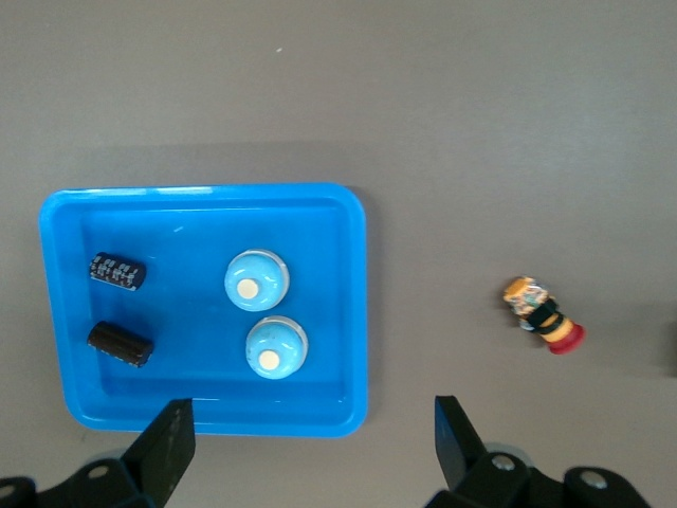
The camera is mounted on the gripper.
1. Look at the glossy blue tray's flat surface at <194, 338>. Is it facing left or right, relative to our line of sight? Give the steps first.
Normal (right, down, forward): x=-0.08, y=0.18, z=-0.98
Result: left
